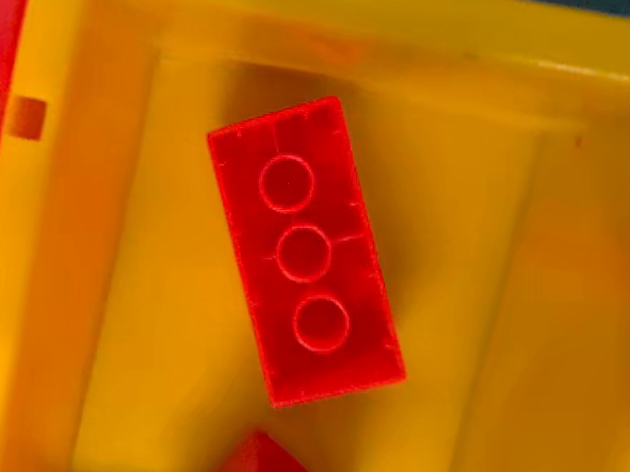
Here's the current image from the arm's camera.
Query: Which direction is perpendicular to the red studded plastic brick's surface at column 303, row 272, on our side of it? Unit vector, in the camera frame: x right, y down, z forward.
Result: x=0.12, y=-0.03, z=-0.99
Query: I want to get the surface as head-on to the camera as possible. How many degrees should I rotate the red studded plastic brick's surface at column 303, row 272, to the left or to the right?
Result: Turn it left by 6°
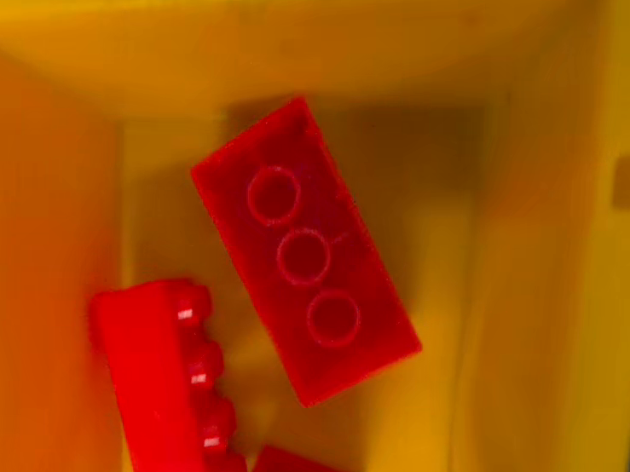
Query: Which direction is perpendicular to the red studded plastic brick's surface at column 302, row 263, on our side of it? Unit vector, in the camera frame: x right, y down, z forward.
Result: x=-0.06, y=-0.12, z=-0.99
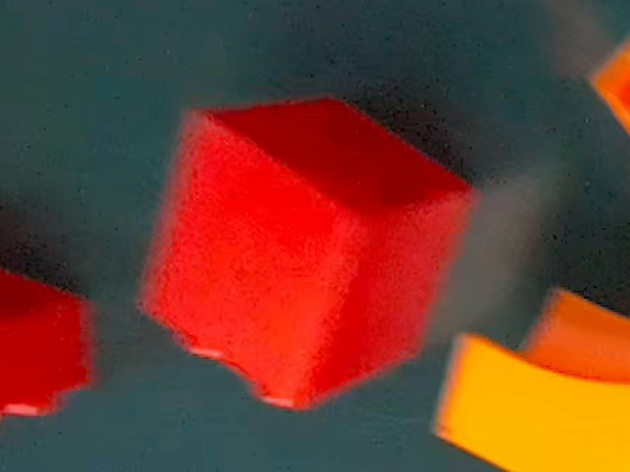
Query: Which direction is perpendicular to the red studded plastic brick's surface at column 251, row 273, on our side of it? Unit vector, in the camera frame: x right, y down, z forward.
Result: x=-0.61, y=0.22, z=-0.76
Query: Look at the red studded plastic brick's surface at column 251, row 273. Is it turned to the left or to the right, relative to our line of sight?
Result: Left
